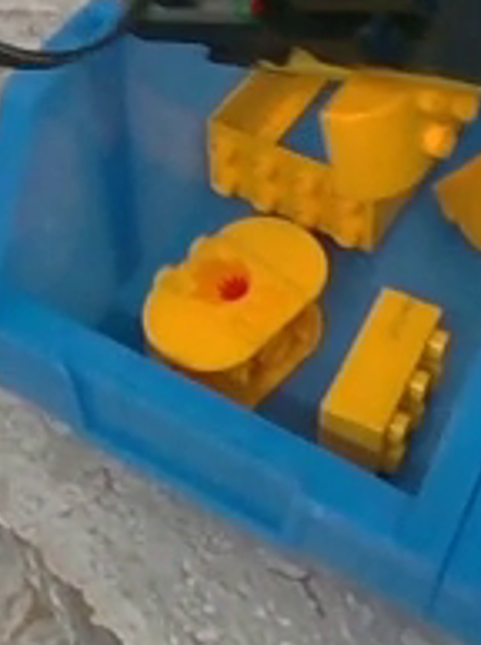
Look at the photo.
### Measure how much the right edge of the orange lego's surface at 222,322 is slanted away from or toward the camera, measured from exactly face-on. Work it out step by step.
Normal (right, down, forward): x=0.00, y=-0.57, z=-0.82
Result: 1° toward.

